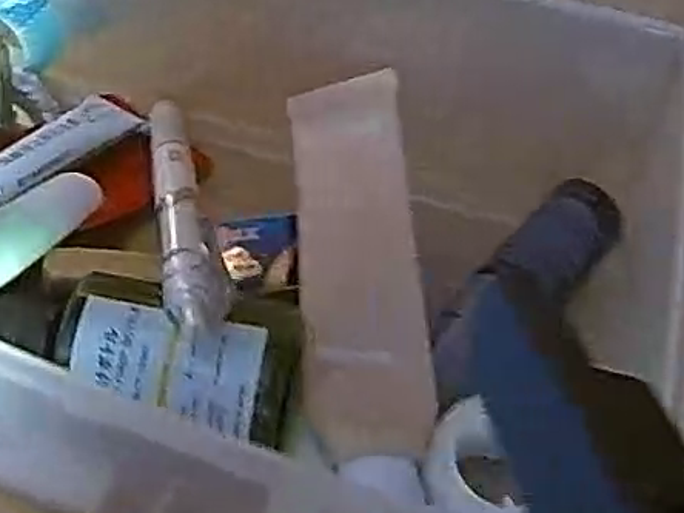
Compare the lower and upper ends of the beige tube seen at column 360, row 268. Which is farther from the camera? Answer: Upper
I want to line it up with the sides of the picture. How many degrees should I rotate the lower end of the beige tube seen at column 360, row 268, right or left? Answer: Turn it 5° left
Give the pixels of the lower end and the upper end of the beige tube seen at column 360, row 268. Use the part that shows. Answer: column 377, row 462 and column 340, row 74
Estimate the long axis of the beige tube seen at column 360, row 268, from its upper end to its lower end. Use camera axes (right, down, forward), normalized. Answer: x=0.08, y=0.84, z=-0.54
